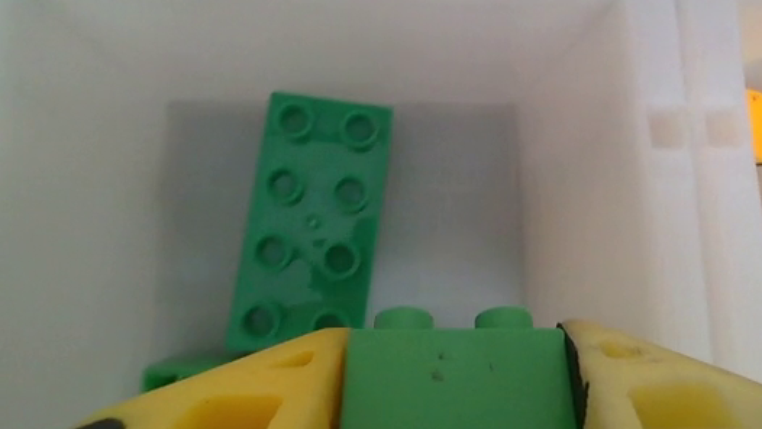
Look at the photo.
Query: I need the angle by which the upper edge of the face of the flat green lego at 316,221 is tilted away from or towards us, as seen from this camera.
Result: away by 3°
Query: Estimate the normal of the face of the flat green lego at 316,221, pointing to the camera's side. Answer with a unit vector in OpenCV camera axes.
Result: [0.10, -0.06, -0.99]
